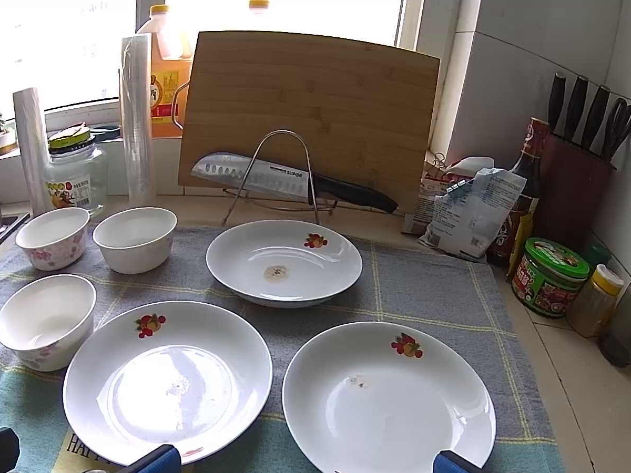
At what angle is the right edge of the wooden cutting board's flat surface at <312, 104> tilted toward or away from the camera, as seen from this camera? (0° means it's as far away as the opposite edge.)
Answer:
1° toward
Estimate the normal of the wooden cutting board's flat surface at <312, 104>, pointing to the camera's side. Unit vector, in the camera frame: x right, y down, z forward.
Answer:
[-0.02, 0.15, -0.99]
